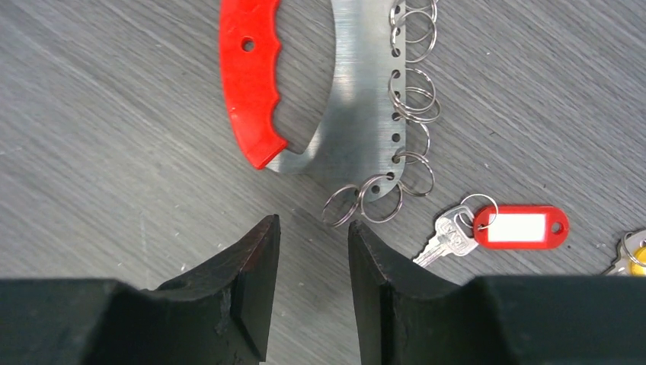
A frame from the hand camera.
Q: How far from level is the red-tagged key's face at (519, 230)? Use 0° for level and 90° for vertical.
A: 1°
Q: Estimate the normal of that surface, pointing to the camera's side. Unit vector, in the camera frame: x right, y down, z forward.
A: (0.02, 0.06, -1.00)
